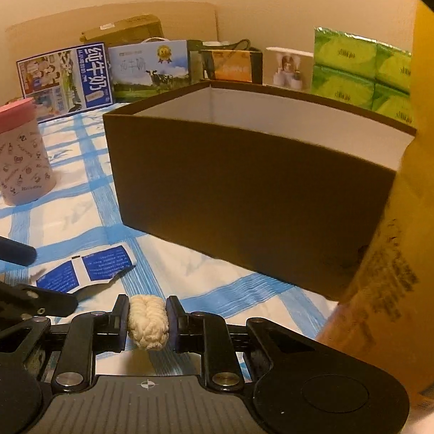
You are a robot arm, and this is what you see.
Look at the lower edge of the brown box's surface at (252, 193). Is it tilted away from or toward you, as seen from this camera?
Away.
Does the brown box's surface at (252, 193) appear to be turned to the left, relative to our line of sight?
Yes.
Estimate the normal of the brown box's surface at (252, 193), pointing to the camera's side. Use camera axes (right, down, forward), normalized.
(-0.39, 0.54, -0.74)
